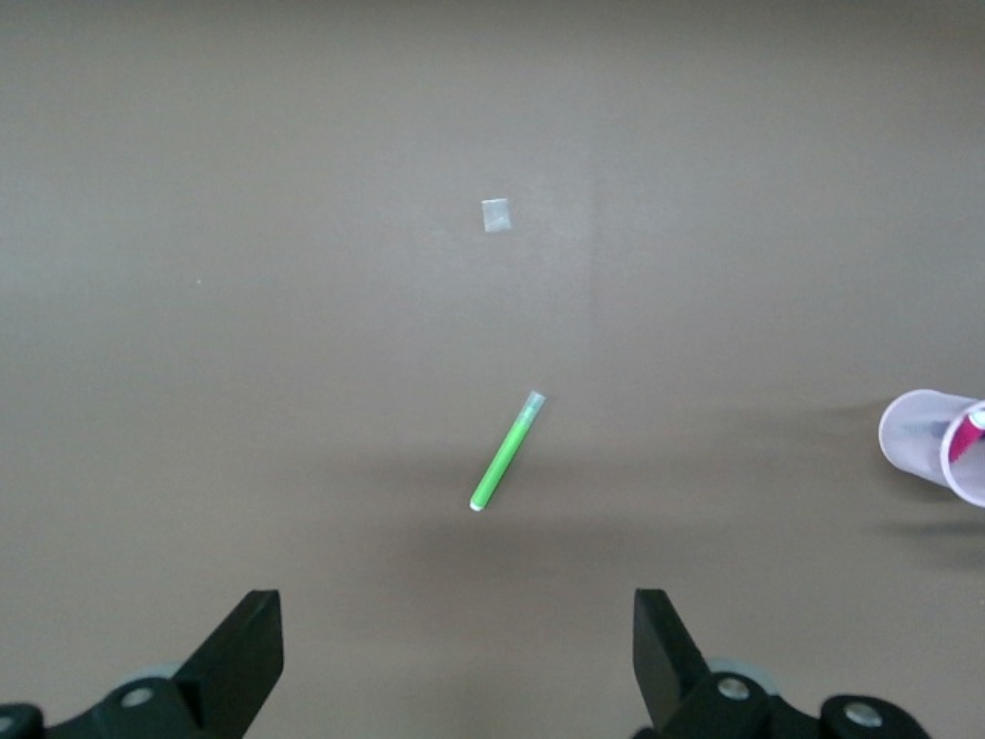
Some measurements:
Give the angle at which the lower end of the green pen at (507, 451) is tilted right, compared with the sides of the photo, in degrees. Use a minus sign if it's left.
-29
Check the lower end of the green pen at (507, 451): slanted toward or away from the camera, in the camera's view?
away
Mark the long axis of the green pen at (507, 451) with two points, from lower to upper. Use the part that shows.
(473, 510) and (539, 392)
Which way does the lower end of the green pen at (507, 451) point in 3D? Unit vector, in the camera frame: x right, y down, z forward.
x=-0.48, y=0.87, z=0.08
